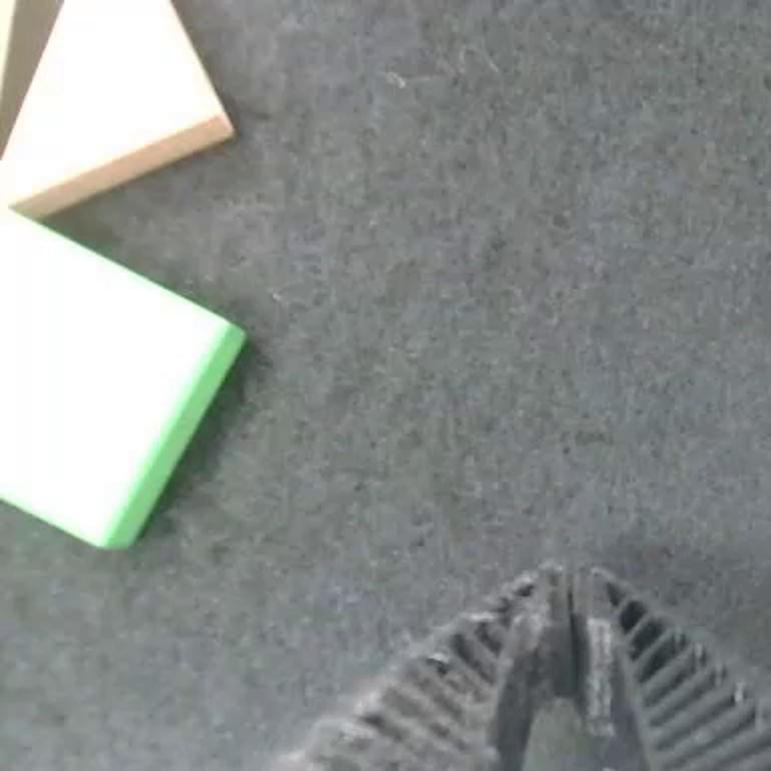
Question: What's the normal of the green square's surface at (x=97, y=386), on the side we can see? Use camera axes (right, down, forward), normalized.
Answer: (-0.18, -0.14, -0.97)

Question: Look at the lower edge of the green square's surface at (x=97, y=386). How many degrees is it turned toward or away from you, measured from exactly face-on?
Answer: 9 degrees toward me

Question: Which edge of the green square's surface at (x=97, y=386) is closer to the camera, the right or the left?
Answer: The right edge

